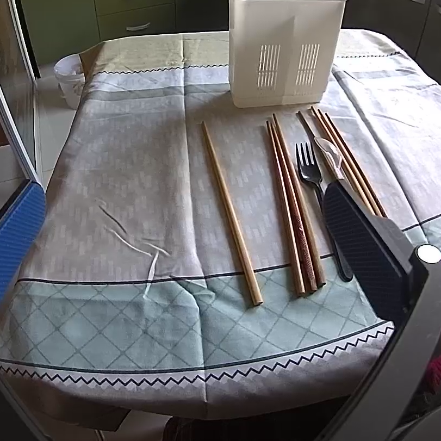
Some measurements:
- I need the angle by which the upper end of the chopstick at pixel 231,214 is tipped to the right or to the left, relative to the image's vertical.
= 17° to the left.
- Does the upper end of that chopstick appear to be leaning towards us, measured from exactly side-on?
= No.
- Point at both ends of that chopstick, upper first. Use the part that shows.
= 202,122 and 259,304
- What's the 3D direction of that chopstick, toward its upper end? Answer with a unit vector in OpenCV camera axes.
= [-0.23, -0.82, 0.53]
